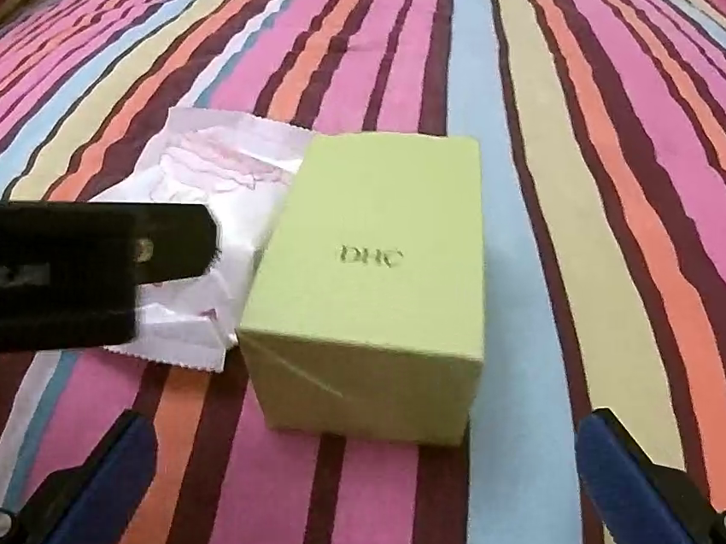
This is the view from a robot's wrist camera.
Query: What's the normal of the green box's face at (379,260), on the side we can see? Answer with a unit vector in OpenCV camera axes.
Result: x=-0.02, y=-0.67, z=-0.75
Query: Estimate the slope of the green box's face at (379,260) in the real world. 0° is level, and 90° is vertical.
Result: 1°
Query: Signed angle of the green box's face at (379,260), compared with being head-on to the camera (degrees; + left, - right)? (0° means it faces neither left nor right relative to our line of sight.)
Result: 0
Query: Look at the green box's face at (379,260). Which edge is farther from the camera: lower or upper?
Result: The upper edge
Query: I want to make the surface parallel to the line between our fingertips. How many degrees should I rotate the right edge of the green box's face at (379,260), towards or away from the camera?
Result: Turn it away from the camera by 1°
